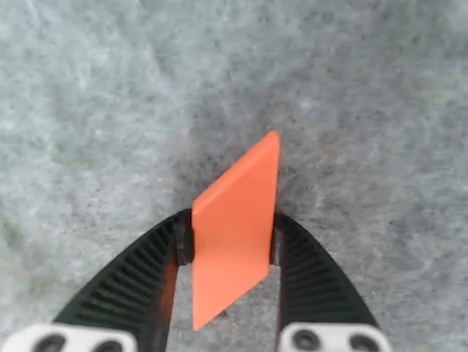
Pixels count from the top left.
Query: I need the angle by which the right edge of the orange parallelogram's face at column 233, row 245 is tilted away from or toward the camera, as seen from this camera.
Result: 4 degrees away.
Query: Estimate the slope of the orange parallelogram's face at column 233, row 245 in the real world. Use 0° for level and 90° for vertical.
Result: 3 degrees.
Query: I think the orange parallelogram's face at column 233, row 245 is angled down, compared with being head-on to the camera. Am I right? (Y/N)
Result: Y
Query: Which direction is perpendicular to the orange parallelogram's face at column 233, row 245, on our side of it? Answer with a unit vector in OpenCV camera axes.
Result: (0.06, 0.40, -0.91)
